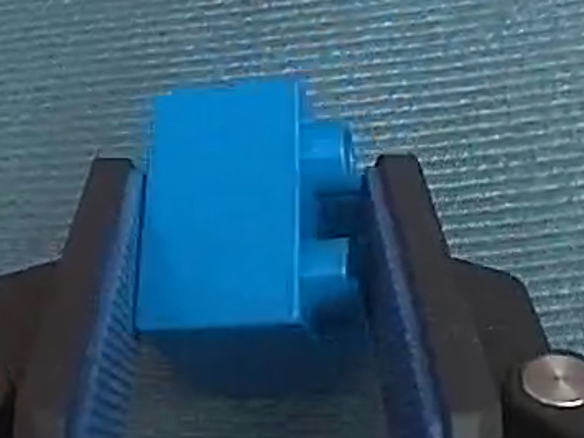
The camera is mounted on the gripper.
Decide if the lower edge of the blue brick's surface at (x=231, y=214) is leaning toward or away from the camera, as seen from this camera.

Toward the camera

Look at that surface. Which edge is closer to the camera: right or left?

The right edge

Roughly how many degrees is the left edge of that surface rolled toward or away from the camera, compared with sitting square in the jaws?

Away from the camera by 14°

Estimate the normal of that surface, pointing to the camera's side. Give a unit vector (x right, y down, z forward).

(-0.19, -0.33, -0.93)

